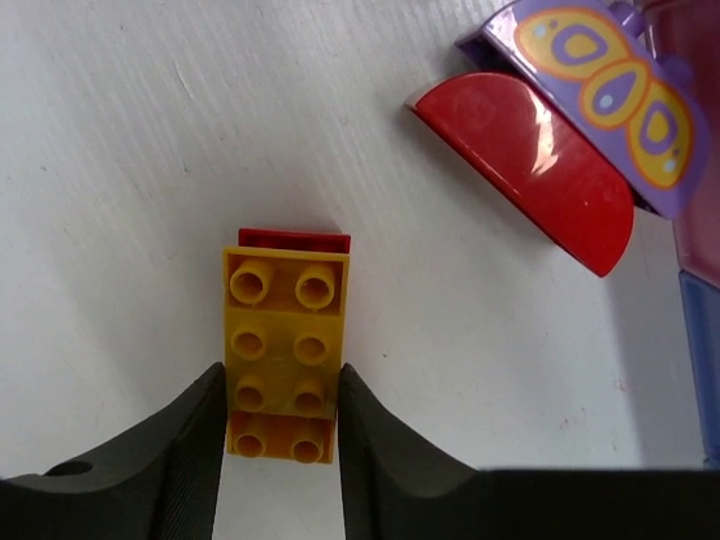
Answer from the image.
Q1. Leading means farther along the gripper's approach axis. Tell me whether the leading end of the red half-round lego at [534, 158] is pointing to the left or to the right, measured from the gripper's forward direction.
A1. Left.

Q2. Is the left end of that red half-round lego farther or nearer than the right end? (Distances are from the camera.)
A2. Nearer.

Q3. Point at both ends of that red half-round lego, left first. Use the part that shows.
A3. [437, 69] and [635, 251]

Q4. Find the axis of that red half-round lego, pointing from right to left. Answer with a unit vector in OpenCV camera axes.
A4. (-0.77, -0.61, -0.19)

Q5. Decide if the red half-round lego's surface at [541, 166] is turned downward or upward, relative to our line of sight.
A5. Down.

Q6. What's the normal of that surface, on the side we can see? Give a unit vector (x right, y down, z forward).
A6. (-0.02, 0.32, -0.95)

